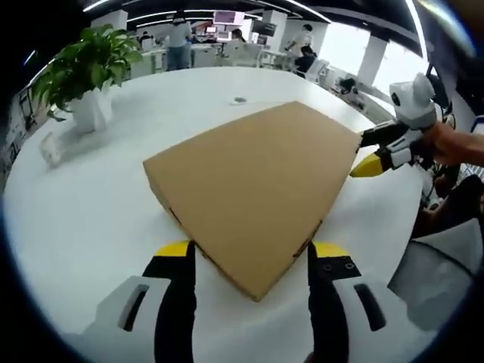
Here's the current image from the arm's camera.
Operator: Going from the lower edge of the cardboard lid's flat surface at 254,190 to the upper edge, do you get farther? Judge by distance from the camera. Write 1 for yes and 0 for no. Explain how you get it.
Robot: Normal (right, down, forward): [0.10, -0.60, -0.79]
Result: 1
